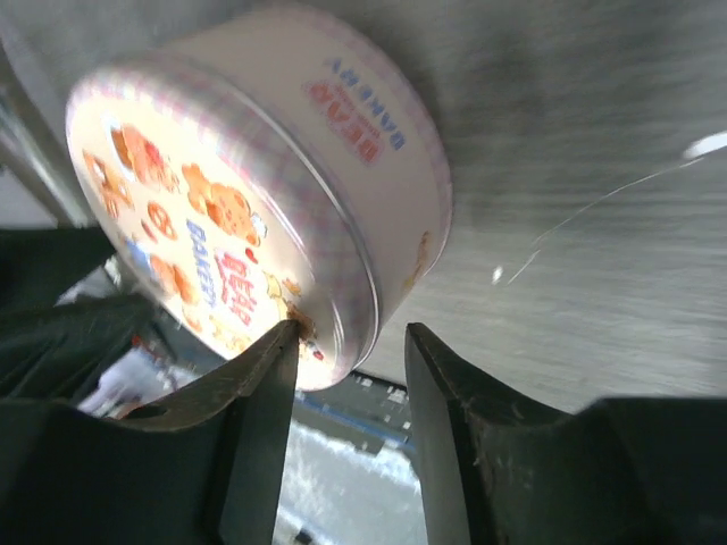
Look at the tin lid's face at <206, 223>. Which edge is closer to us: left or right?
The right edge.
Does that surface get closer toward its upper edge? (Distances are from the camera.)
Yep.
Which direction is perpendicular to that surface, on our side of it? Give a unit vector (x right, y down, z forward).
x=-0.53, y=0.60, z=-0.60
